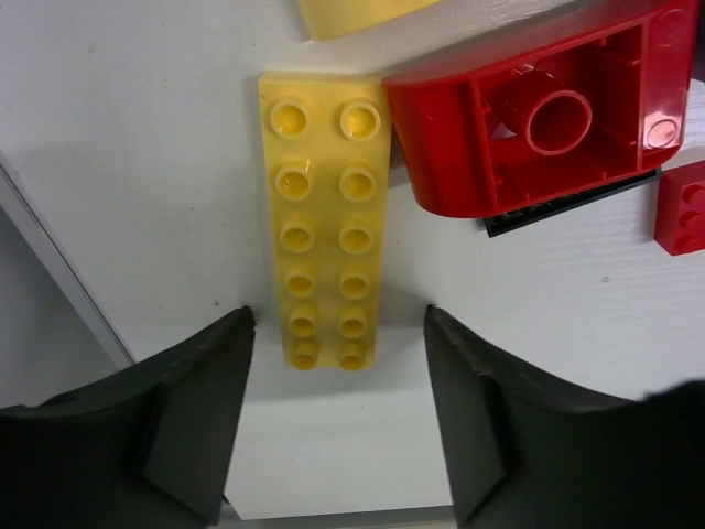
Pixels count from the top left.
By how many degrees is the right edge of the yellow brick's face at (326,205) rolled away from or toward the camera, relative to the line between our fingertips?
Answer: 1 deg toward
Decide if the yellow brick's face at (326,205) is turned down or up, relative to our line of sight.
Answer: down
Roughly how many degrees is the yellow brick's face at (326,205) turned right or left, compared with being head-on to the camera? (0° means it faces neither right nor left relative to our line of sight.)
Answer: 4 deg left
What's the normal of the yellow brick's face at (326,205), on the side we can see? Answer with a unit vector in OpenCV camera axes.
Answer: [-0.01, 0.56, -0.83]
